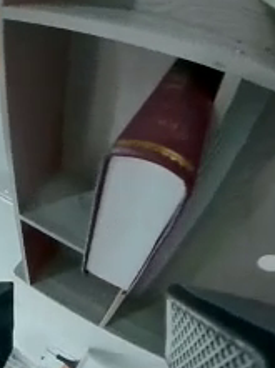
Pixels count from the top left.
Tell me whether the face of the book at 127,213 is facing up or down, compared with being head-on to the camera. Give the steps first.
Normal (right, down, forward): (-0.30, 0.65, -0.70)
Result: Down.
